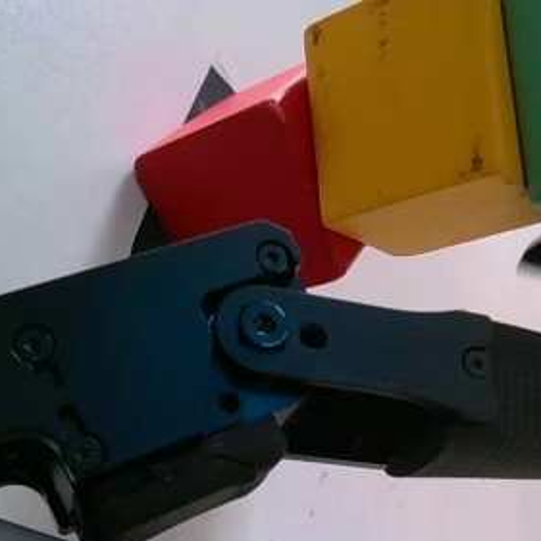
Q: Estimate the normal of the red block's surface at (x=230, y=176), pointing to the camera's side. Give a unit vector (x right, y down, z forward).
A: [-0.44, 0.40, -0.81]
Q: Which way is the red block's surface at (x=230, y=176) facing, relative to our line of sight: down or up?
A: down
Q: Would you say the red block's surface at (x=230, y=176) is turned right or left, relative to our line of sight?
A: left
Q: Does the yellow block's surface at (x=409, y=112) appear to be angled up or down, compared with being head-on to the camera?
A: up
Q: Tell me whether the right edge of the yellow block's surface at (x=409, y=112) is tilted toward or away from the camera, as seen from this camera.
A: toward
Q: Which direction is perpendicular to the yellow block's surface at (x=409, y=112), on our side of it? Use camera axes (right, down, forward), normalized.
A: [-0.53, -0.19, -0.83]
